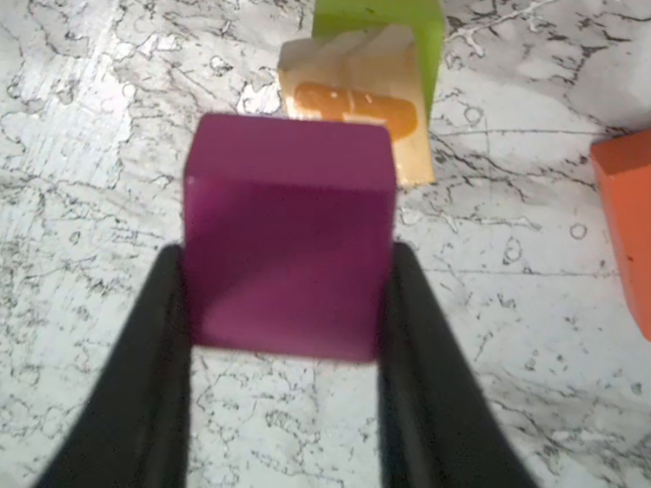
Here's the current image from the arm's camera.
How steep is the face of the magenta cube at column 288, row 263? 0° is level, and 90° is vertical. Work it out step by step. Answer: Normal (right, down, forward): x=0.00, y=0.64, z=-0.77
Up: x=-0.03, y=0.65, z=-0.76
Result: 2°.
